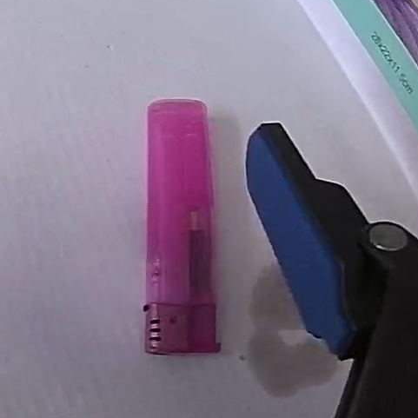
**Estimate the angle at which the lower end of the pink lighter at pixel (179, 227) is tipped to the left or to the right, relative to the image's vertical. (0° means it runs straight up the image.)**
Right by 1 degree

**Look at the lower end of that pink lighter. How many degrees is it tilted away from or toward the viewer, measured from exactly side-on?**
Toward by 18 degrees

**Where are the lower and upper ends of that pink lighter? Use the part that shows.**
(181, 354) and (175, 98)

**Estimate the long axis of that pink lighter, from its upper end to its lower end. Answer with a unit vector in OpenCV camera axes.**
[0.06, 0.94, -0.32]

